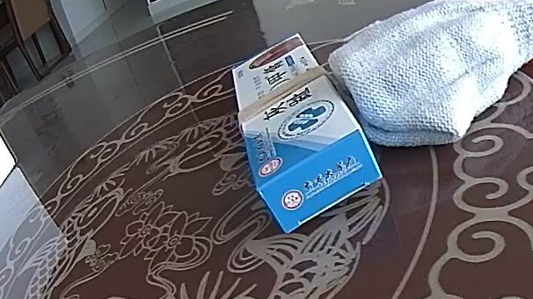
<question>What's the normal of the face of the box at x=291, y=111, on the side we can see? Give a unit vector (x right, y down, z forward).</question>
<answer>x=-0.47, y=-0.77, z=-0.43</answer>
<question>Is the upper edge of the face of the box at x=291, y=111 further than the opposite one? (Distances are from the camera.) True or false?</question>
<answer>True</answer>
